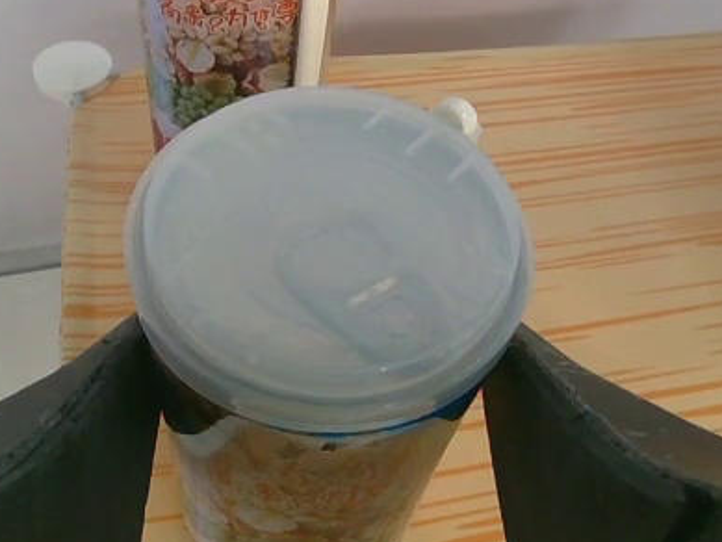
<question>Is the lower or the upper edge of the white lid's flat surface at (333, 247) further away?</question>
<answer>The upper edge.</answer>
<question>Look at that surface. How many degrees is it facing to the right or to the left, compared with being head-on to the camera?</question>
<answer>To the right by 7 degrees.</answer>
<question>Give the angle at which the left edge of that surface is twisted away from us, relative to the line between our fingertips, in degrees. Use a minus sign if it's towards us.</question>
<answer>-6</answer>
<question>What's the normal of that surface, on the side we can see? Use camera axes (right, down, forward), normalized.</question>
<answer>x=0.13, y=-0.57, z=-0.81</answer>
